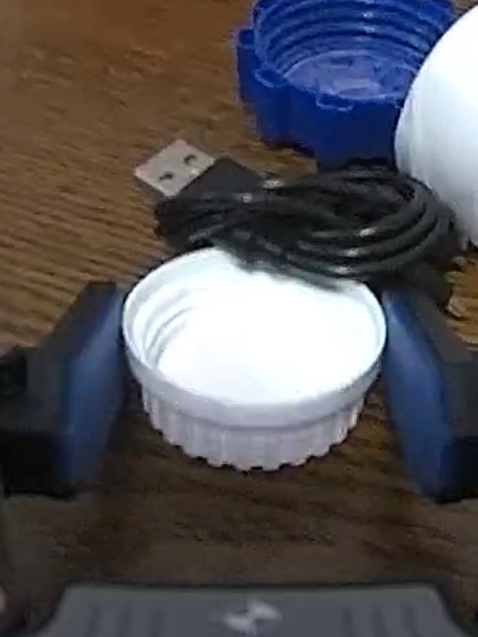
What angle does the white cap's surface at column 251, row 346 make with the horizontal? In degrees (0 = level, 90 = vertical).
8°
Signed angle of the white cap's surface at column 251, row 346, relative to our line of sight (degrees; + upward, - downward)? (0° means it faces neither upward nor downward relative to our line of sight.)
47
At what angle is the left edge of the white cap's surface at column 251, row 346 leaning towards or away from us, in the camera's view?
4° towards us
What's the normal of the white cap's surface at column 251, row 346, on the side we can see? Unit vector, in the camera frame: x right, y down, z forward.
x=0.04, y=-0.75, z=-0.66
